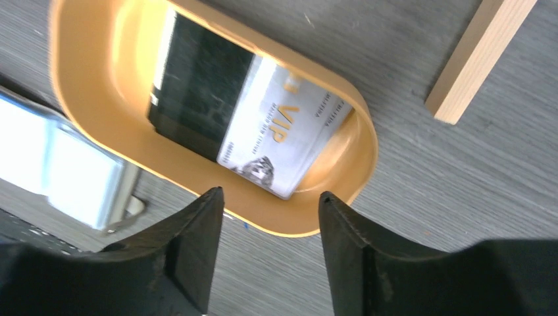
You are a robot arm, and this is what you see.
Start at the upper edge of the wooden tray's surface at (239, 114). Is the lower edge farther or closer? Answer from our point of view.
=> farther
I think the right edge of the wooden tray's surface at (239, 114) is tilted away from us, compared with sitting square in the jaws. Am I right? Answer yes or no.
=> no
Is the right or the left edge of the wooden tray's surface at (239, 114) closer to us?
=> right
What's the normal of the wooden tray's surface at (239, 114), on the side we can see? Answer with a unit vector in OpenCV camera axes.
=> x=-0.25, y=0.42, z=-0.87
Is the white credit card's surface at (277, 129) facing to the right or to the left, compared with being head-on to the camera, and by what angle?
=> 15 degrees left
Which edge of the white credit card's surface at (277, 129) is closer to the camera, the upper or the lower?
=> upper
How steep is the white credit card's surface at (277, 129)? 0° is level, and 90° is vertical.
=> 2 degrees
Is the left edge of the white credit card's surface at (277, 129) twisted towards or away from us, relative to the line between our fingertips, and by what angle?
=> 14 degrees away
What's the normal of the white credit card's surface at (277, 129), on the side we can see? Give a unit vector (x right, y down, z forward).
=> x=-0.23, y=0.42, z=-0.88
